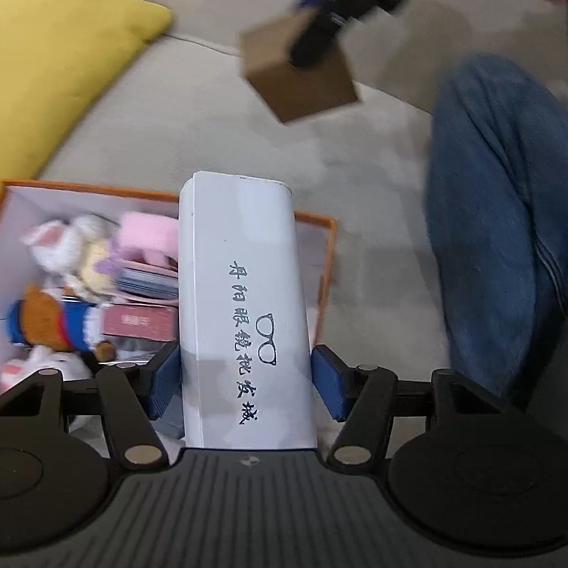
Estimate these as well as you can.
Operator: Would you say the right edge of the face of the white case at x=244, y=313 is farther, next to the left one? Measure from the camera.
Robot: yep
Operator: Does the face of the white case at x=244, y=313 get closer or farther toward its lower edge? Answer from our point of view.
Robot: closer
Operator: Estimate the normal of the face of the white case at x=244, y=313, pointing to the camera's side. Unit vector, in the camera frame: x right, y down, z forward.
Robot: (0.30, -0.30, -0.91)
